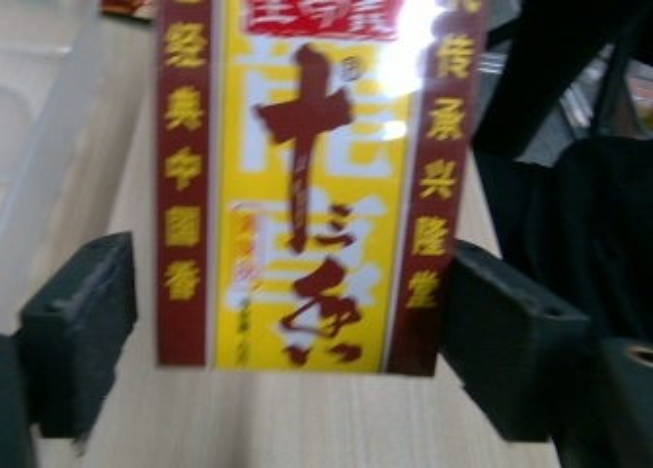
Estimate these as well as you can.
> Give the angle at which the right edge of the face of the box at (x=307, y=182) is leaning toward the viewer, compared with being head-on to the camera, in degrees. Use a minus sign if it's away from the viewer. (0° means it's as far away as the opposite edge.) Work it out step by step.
Normal (right, down, forward): (0.17, 0.18, -0.97)
Result: -7
